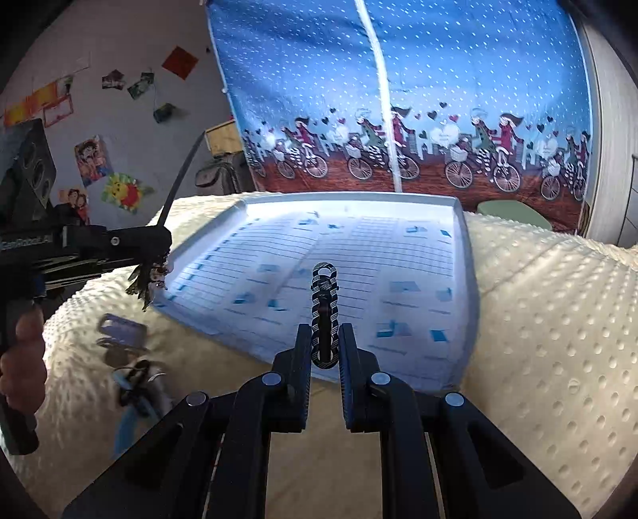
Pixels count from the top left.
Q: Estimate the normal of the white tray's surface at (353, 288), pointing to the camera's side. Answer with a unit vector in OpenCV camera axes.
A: [-0.20, -0.79, -0.58]
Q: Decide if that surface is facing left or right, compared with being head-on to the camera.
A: left
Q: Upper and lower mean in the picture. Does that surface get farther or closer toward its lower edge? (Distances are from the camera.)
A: closer
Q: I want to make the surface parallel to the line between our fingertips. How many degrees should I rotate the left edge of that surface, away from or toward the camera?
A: turn it 12° toward the camera
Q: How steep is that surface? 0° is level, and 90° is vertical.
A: 1°
